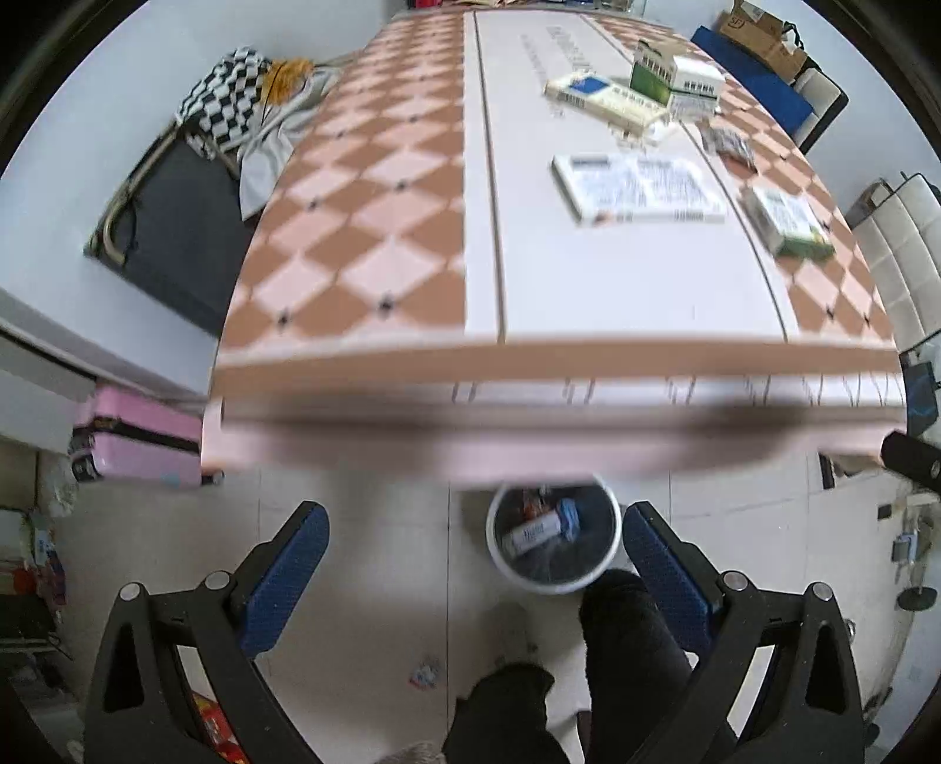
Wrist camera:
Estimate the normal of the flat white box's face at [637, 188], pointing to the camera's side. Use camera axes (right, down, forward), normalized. x=-0.09, y=-0.29, z=-0.95
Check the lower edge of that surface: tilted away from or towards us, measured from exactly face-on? Towards us.
